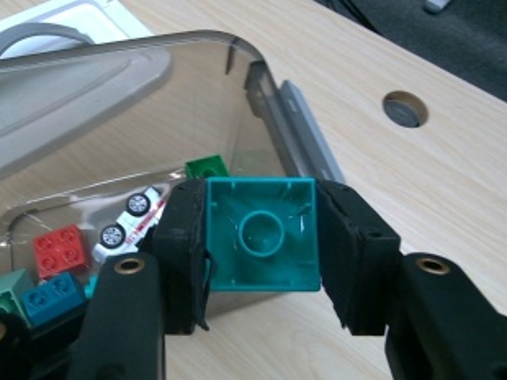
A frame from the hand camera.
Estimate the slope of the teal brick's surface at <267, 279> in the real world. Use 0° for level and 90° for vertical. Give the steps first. Normal (right, down, forward): (0.03, -0.25, -0.97)
Up: (0.12, -0.44, -0.89)
Result: 13°.
